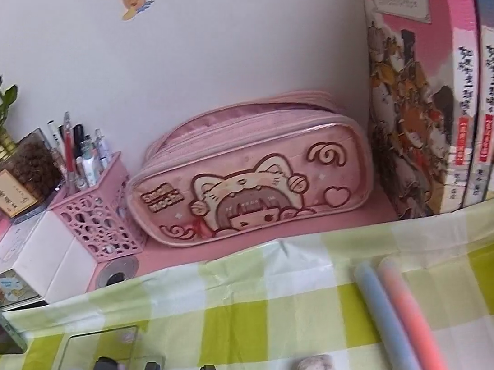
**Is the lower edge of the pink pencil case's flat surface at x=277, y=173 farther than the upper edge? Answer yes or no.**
yes

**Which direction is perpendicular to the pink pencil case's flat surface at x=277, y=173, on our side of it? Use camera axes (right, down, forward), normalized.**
x=0.06, y=0.47, z=-0.88

